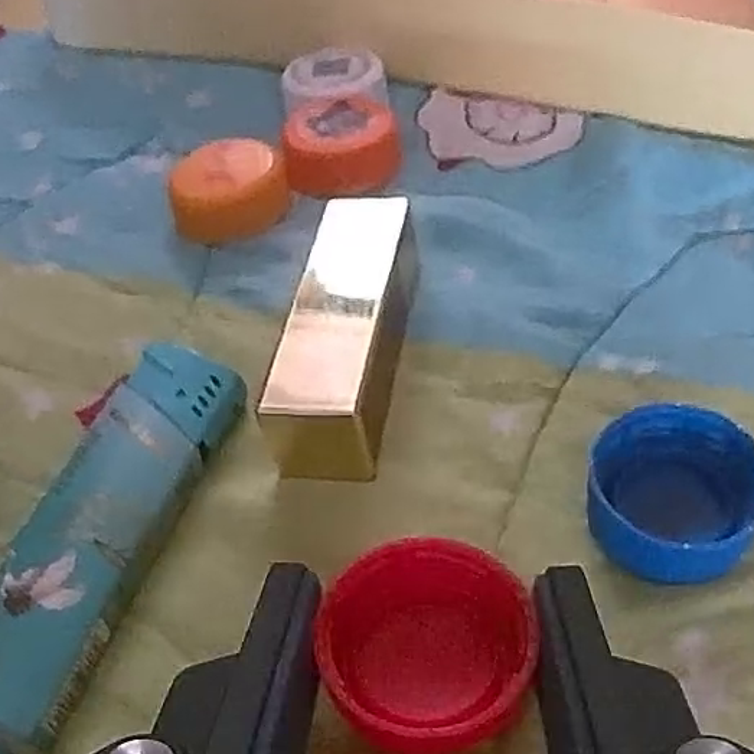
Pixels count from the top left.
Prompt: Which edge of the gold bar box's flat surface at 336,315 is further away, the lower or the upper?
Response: The upper edge

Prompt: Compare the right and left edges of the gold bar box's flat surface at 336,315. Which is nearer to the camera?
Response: The right edge

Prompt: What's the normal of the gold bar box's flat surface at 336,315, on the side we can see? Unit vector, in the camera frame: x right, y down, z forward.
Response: (-0.13, -0.68, -0.72)

